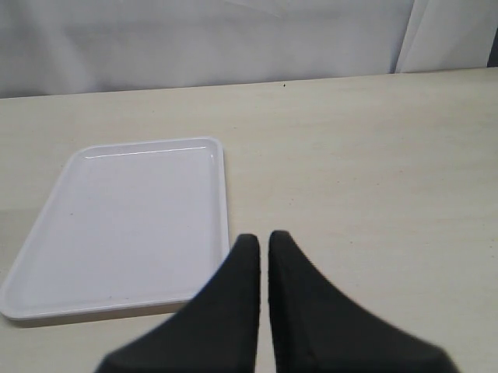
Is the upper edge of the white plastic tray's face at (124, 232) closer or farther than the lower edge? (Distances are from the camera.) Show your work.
Normal (right, down, forward): (-0.04, -0.78, -0.62)
Result: farther
